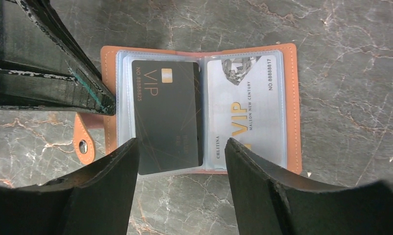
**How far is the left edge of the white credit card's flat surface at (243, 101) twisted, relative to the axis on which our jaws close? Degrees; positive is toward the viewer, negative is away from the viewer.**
-10

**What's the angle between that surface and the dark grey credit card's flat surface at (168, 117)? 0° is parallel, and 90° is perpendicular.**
31 deg.

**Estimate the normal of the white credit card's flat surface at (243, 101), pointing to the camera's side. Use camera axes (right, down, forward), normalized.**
[-0.12, -0.01, -0.99]

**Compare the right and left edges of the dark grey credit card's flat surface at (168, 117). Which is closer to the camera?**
Left.

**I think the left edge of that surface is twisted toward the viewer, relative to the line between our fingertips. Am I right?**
Yes.

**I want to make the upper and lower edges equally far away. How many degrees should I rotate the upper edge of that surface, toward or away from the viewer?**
Turn it 1 deg toward the viewer.

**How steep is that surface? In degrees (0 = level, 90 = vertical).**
33 deg.

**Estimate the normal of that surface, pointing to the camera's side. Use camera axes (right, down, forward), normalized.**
[0.41, -0.01, -0.91]

